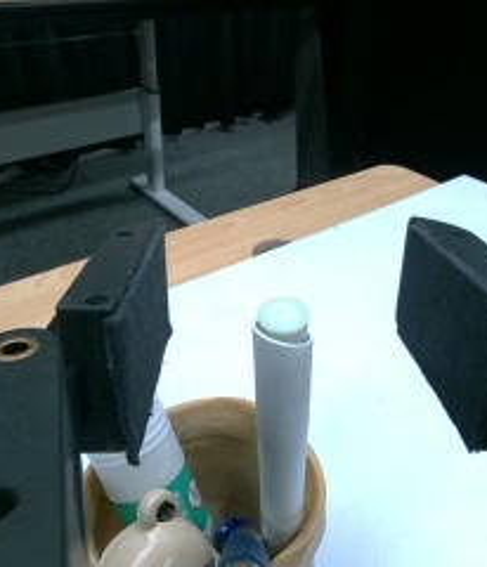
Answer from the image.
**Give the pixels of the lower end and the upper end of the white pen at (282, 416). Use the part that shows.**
(283, 547) and (281, 298)

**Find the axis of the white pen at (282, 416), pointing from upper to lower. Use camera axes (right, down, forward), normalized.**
x=0.05, y=0.77, z=0.63

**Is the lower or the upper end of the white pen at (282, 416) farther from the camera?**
Lower

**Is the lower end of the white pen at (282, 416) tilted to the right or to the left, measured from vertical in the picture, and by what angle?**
0 deg

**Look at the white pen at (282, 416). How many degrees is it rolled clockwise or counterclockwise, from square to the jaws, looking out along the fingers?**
3 deg CCW

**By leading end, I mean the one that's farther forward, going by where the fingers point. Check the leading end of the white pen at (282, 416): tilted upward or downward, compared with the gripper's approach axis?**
Down

